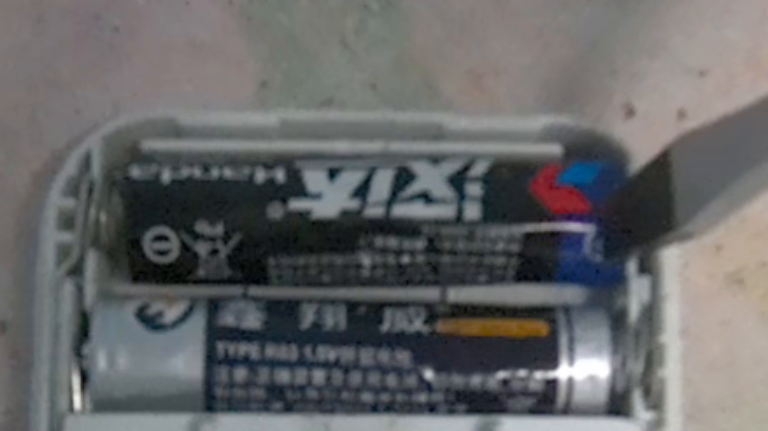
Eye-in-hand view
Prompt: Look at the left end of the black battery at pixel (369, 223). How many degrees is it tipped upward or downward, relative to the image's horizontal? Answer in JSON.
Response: {"direction": "up", "degrees": 1}

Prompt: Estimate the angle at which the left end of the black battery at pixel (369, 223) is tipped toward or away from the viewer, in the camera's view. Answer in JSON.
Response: {"direction": "toward", "degrees": 1}

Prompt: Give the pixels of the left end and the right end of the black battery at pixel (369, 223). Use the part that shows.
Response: (116, 219) and (624, 228)

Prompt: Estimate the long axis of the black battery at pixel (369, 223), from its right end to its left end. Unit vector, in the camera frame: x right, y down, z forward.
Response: (-1.00, -0.02, -0.03)

